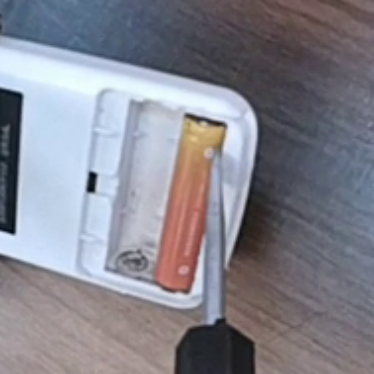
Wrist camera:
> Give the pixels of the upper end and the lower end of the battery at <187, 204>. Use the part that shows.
<200, 118> and <173, 291>
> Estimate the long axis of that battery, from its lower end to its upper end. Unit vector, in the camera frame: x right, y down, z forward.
[0.14, -0.91, -0.40]
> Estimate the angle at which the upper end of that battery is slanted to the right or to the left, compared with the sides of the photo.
to the right by 9 degrees
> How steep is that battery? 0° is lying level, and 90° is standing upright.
24 degrees
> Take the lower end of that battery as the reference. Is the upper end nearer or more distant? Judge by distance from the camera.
nearer
